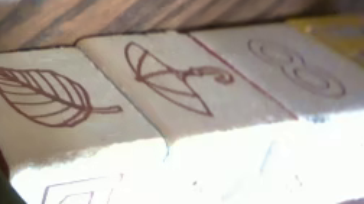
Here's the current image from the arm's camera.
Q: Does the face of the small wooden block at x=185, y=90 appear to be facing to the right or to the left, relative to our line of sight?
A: Right
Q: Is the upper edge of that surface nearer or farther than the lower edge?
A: Farther
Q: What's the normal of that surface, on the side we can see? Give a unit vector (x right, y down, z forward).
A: [0.40, -0.69, -0.61]
